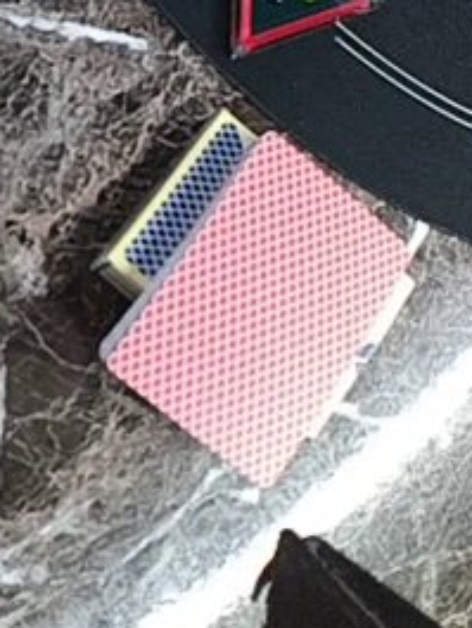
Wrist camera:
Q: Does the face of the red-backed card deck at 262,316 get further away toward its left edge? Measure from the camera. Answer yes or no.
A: no
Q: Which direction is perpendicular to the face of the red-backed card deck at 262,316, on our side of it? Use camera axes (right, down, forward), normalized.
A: x=0.38, y=-0.05, z=-0.92
